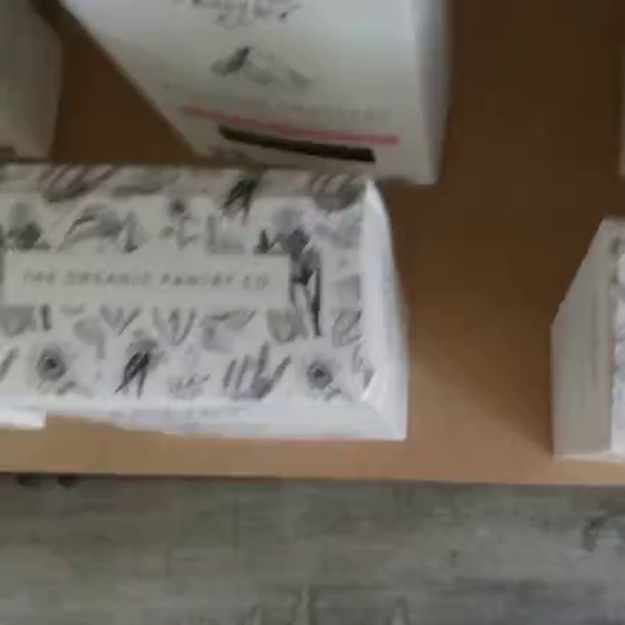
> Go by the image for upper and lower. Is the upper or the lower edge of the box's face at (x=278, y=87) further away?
Lower.
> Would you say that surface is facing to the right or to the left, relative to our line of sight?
Left.
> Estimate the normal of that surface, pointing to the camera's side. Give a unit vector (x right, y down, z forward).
(-0.13, 0.98, -0.17)
